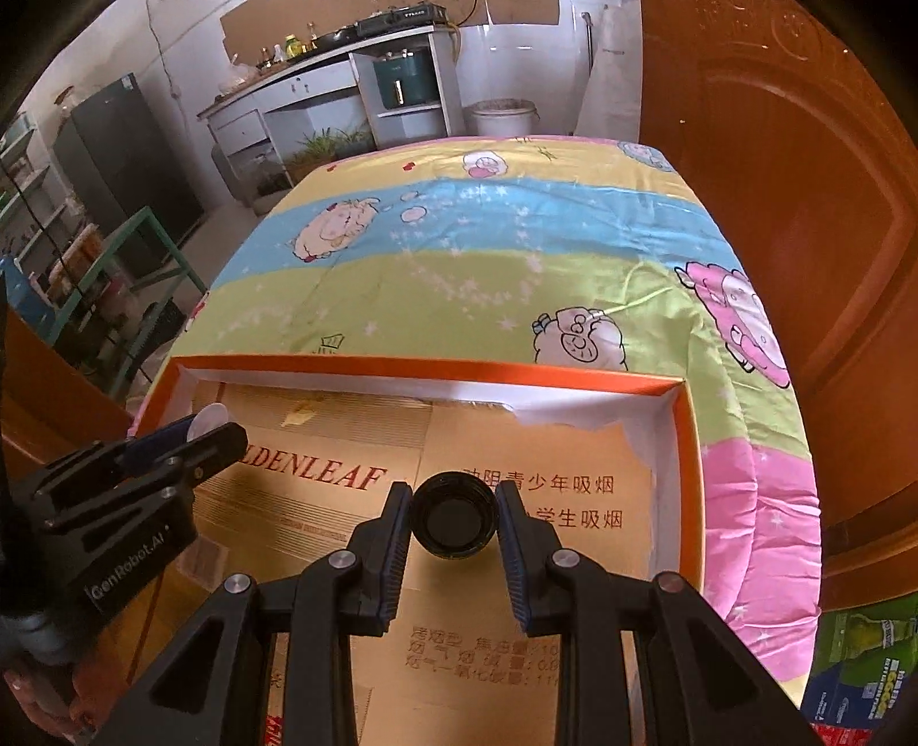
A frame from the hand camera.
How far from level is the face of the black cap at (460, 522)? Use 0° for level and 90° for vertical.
20 degrees
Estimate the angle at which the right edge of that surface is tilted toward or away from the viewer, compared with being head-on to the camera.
6 degrees toward the viewer
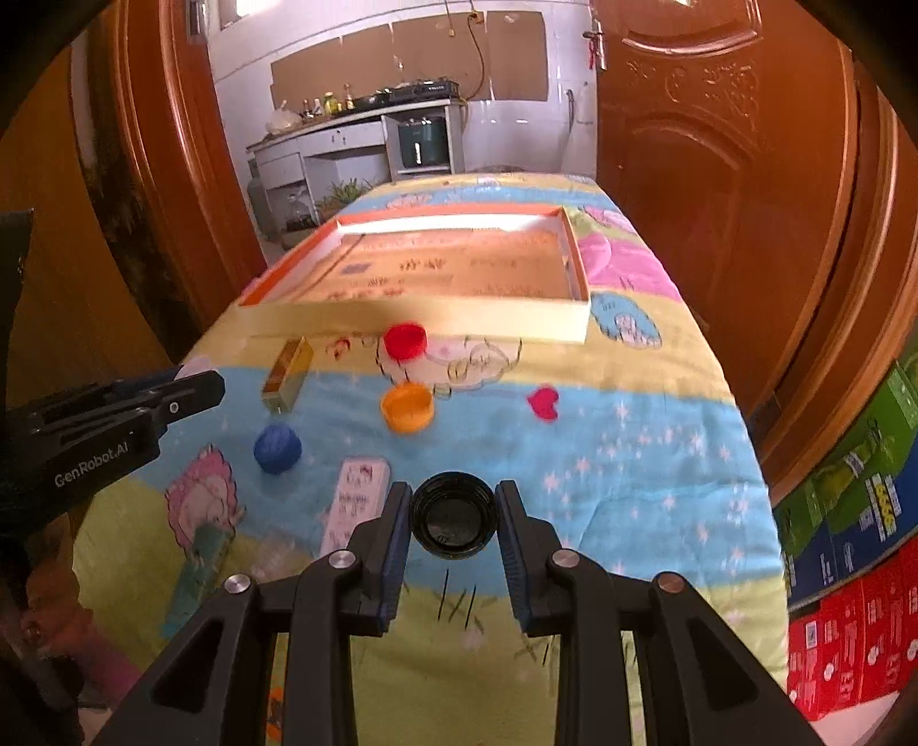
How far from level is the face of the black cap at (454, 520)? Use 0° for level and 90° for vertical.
24 degrees
